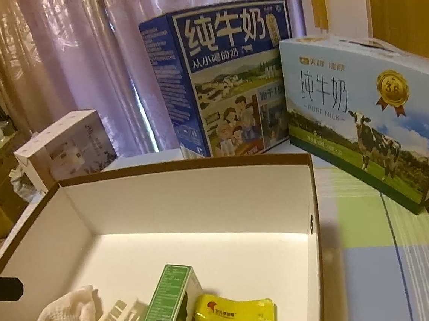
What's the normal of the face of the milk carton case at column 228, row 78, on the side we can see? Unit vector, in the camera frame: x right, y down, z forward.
(0.59, 0.31, -0.75)
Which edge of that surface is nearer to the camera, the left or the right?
Left.
